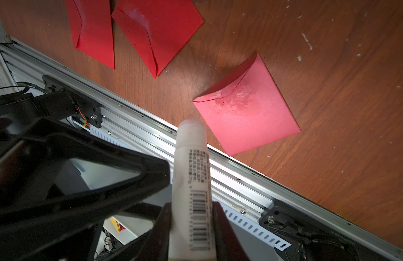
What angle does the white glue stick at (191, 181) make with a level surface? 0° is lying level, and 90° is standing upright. 55 degrees
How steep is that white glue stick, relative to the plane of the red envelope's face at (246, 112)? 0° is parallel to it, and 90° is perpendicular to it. 55 degrees
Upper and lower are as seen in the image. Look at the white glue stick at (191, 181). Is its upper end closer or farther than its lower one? farther
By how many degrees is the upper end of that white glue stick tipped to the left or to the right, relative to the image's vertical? 0 degrees
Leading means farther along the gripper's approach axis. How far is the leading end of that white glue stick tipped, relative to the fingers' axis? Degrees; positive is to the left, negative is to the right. 2
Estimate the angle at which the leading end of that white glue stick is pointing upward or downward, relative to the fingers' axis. up by 30 degrees
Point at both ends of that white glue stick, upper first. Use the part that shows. (191, 120) and (192, 260)
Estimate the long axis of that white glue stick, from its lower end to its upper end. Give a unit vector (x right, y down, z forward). [-0.04, -0.84, 0.55]
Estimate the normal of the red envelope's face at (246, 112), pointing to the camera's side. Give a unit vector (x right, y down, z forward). [-0.37, 0.48, -0.79]
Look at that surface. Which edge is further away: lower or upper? lower
